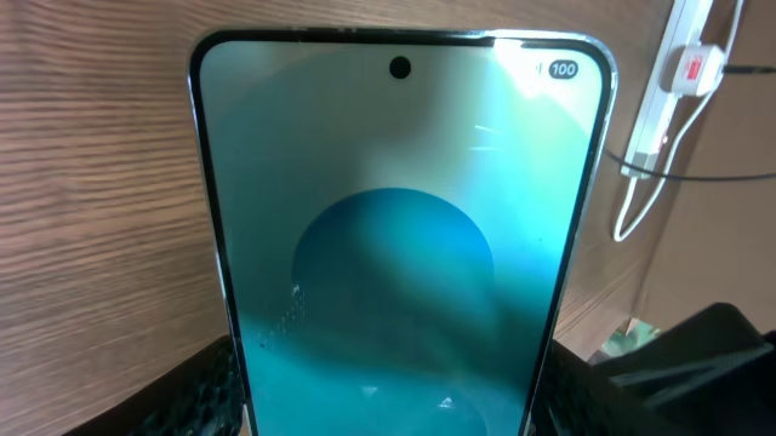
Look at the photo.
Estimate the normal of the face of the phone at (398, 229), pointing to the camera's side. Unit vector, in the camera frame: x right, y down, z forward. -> (0.01, 0.36, -0.93)
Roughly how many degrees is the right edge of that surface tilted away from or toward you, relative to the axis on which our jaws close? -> Away from me by 1°.
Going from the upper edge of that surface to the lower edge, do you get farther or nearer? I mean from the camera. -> Farther.
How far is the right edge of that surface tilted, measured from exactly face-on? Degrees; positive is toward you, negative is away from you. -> -2
